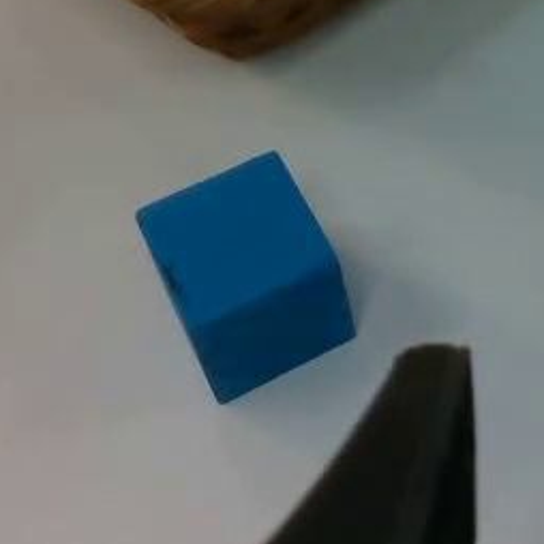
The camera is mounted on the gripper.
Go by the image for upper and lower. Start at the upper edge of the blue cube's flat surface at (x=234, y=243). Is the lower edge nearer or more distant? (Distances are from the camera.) Nearer.
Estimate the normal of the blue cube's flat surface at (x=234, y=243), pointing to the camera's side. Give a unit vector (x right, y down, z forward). (-0.17, -0.52, -0.84)
